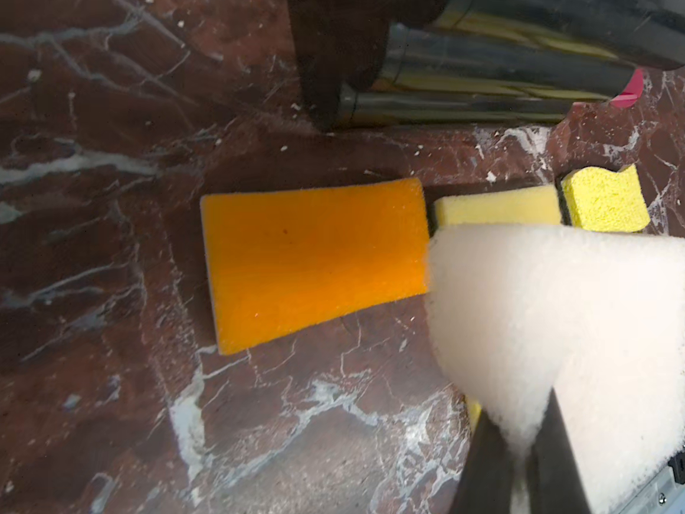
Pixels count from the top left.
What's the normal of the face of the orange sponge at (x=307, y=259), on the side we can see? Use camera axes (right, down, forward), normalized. [0.29, -0.07, -0.95]
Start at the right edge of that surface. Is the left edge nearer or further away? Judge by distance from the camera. Nearer.
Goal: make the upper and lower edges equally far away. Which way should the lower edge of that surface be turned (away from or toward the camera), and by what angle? Turn it away from the camera by 4°.
